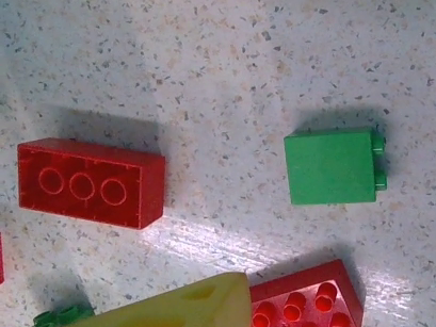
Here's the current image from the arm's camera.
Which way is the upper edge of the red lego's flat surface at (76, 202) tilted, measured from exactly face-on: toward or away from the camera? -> Toward the camera
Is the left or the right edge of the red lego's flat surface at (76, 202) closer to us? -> The right edge
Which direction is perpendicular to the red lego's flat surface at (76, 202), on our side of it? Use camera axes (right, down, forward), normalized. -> x=-0.39, y=0.18, z=-0.90
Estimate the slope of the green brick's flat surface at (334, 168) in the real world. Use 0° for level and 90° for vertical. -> 0 deg
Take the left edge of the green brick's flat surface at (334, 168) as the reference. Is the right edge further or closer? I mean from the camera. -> Closer
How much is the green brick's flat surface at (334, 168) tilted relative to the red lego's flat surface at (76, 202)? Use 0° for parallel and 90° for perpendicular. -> 3 deg
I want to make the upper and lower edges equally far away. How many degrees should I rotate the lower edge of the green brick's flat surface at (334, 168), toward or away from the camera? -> Turn it toward the camera by 14 deg
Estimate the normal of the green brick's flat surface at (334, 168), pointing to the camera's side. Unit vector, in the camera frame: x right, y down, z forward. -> x=-0.41, y=0.23, z=-0.88
